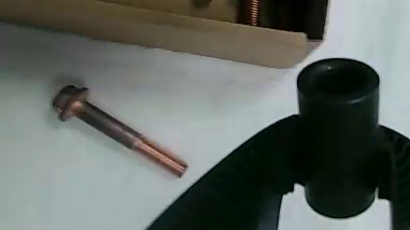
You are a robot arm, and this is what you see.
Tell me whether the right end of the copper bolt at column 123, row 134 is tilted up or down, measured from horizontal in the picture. Down
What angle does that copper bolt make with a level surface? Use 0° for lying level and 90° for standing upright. 4°
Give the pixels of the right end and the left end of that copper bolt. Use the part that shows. column 185, row 170 and column 57, row 94
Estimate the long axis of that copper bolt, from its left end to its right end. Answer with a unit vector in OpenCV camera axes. x=0.83, y=0.55, z=-0.06
